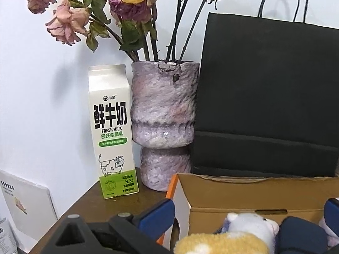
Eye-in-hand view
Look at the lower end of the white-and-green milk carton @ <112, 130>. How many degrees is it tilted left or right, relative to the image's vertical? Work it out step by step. Ends: lower <122, 195>; upper <108, 64>
Result: 6° right.
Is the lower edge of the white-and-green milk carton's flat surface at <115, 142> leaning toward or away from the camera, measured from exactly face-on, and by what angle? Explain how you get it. Normal (right, down, forward): (0.33, 0.24, -0.91)
Result: 17° away.
